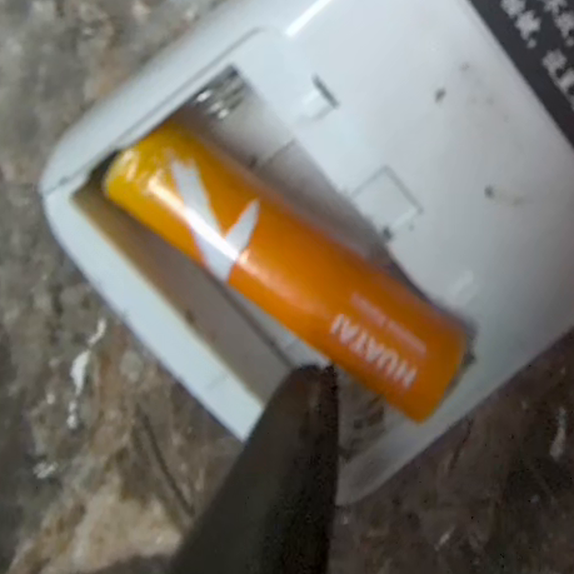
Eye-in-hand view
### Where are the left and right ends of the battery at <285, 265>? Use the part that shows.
<123, 142> and <449, 391>

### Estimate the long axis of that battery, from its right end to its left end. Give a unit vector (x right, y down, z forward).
(-0.81, -0.56, -0.19)

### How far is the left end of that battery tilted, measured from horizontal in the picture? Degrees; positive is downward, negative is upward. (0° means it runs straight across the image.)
-37

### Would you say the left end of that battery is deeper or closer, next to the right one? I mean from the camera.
closer

